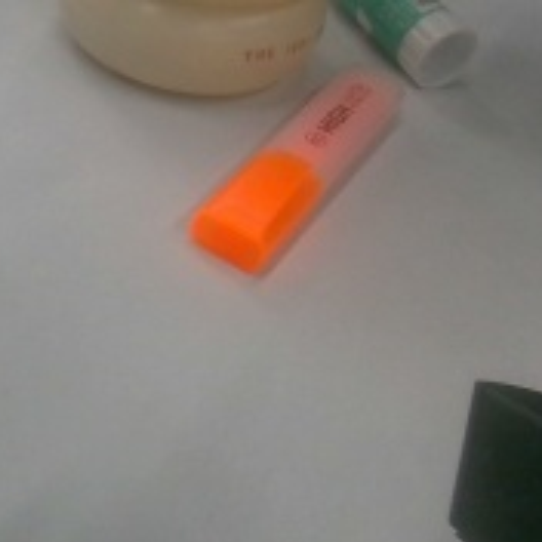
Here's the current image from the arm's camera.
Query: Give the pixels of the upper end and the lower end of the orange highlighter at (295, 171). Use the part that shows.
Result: (389, 75) and (212, 255)
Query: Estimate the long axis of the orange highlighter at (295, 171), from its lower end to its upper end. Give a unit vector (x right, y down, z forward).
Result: x=0.44, y=-0.52, z=0.74
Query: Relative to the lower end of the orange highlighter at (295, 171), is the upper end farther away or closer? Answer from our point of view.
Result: farther away
